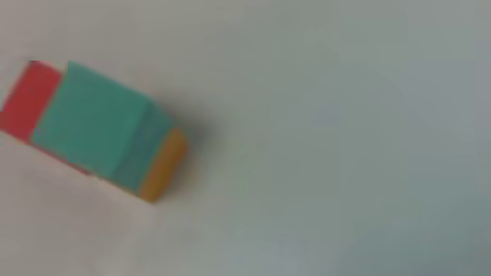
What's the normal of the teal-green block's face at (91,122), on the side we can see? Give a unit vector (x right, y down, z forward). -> [-0.09, -0.28, -0.96]
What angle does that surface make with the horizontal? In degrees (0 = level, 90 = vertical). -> 1°
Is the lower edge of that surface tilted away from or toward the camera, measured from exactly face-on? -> toward the camera
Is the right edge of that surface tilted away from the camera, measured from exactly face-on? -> no
